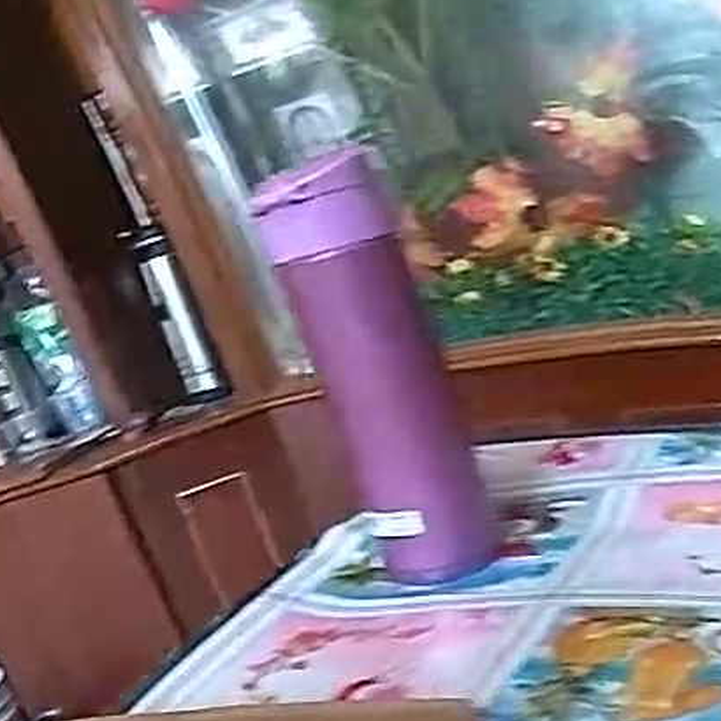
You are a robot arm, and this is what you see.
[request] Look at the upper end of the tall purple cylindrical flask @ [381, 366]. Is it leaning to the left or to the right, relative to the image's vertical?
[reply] left
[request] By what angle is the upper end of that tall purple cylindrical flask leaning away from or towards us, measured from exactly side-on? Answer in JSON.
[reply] {"direction": "towards", "degrees": 7}
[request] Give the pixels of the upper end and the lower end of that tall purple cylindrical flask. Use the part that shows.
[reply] [297, 158] and [454, 581]
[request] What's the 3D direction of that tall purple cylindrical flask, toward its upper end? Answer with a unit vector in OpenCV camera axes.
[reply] [-0.31, -0.95, -0.10]
